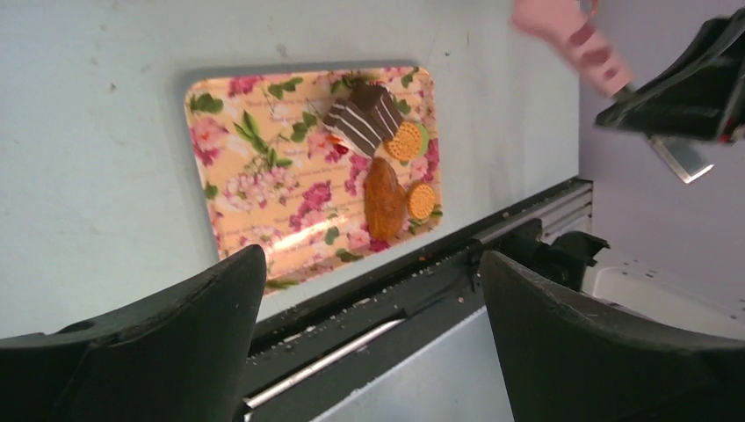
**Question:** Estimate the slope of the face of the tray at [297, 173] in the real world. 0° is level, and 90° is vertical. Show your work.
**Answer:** Normal (right, down, forward): x=0.59, y=0.14, z=-0.80
Up: x=0.59, y=0.14, z=-0.79
Result: 0 deg

